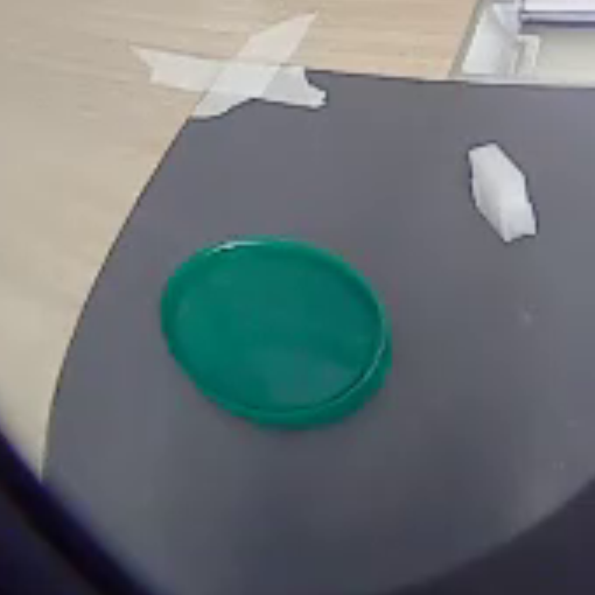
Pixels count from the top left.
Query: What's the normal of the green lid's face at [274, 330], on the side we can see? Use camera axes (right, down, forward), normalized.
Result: [-0.23, -0.71, -0.67]
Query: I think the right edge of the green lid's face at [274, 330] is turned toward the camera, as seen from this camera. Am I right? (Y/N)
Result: Y
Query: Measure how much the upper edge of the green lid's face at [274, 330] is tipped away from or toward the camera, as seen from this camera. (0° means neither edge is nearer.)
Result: 45° away
